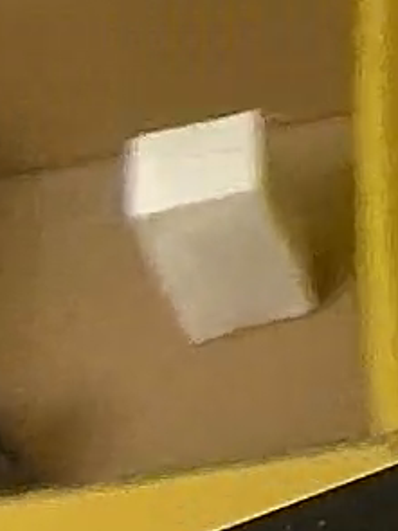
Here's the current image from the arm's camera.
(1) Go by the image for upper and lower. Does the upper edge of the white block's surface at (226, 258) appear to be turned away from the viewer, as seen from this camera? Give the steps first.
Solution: Normal (right, down, forward): [-0.02, 0.73, -0.68]
Result: no
